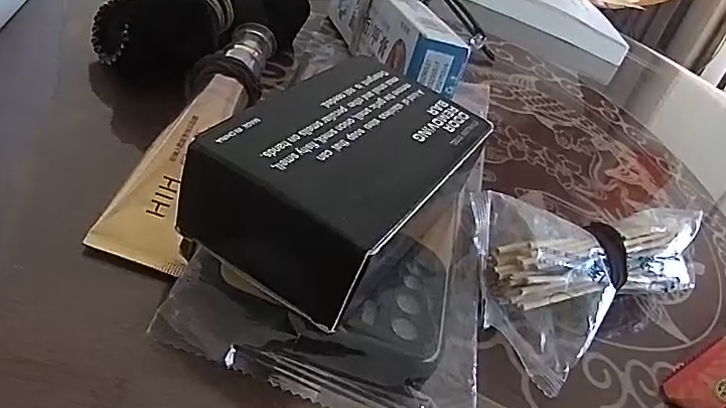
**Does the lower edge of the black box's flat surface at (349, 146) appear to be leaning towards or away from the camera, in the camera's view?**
Towards the camera.

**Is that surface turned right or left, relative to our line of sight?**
Right.

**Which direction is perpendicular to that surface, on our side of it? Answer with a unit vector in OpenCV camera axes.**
(0.31, -0.75, -0.59)

